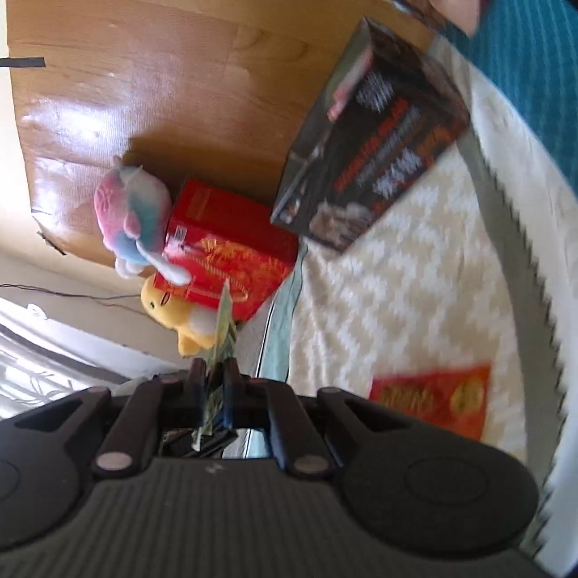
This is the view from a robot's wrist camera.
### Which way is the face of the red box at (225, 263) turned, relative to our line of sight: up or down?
Down

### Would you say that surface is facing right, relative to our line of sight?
No

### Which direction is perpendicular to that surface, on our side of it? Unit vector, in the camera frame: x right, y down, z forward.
(-0.12, 0.80, -0.59)

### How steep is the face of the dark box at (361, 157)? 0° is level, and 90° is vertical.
86 degrees

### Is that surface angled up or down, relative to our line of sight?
Down

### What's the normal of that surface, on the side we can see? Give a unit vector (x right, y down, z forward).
(-0.23, 0.83, -0.50)

